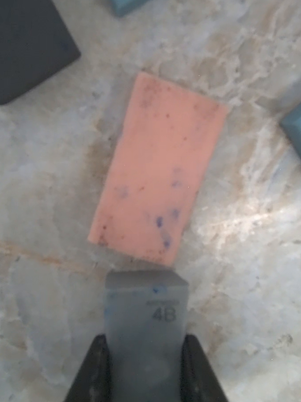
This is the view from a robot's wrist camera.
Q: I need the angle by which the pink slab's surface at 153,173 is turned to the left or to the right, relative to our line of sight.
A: 5 degrees to the right.
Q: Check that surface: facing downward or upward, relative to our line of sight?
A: Downward.
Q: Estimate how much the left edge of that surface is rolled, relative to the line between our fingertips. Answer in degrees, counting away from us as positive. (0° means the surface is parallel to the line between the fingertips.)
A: -4
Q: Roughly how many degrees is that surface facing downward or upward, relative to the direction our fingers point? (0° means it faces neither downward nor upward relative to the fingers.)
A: 14 degrees upward.
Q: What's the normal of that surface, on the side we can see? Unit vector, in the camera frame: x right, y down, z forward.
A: [0.08, 0.29, -0.95]
